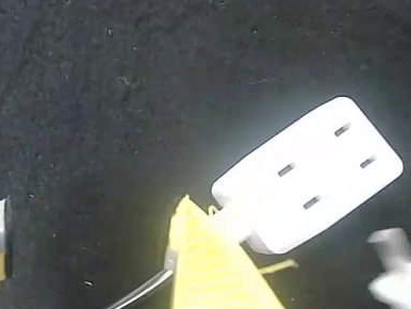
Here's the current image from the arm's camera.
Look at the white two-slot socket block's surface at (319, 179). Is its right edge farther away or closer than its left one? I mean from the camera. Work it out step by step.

Normal (right, down, forward): x=0.24, y=-0.16, z=-0.96
Result: farther away

